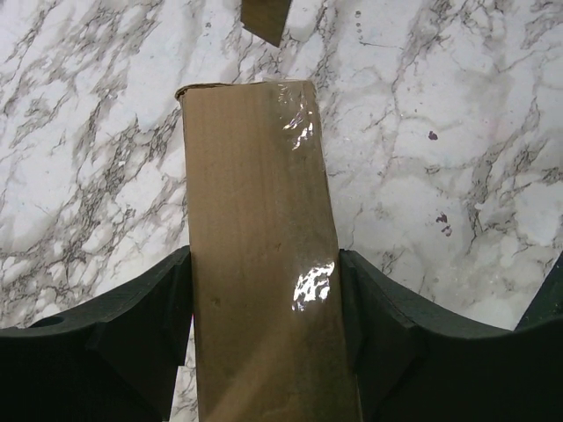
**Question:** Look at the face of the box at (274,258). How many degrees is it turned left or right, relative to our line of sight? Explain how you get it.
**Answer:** Normal (right, down, forward): [0.07, -0.20, -0.98]
Result: 3 deg right

